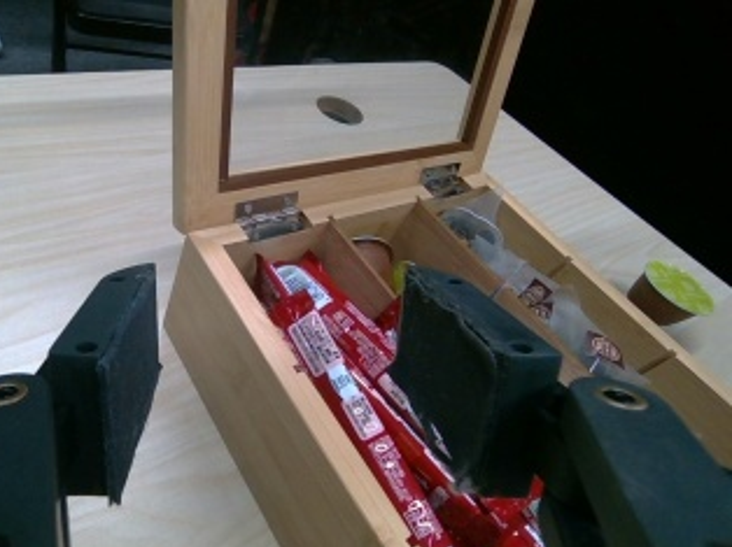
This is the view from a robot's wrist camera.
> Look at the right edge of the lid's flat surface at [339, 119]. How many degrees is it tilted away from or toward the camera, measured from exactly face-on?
away by 45 degrees
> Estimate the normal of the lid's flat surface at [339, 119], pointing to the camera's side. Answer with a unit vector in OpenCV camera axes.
x=0.74, y=0.26, z=-0.62
